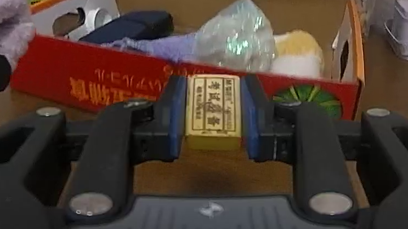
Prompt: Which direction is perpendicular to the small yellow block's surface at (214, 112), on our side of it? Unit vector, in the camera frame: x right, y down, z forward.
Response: (-0.05, -0.64, -0.76)

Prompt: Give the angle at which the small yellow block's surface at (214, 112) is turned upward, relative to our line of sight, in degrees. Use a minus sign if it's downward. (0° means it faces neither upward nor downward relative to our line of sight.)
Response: 40

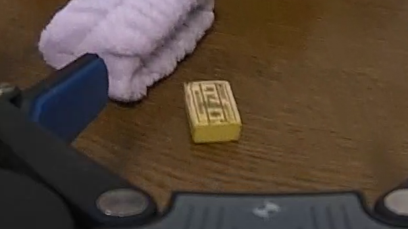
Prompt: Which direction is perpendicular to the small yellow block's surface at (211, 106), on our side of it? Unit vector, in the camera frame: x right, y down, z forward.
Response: (0.02, -0.75, -0.67)

